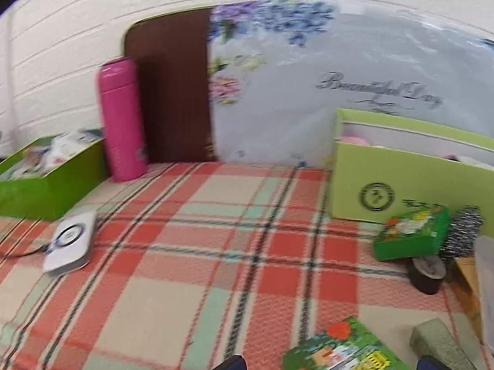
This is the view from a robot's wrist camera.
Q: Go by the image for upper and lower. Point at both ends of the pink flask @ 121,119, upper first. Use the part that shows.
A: 113,60 and 134,178
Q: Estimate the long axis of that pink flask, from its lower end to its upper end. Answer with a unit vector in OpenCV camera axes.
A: x=-0.08, y=-0.89, z=-0.46
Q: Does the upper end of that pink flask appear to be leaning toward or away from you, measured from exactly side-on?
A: Toward.
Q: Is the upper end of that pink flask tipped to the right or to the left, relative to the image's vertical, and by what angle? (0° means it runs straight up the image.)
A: 10 deg left.
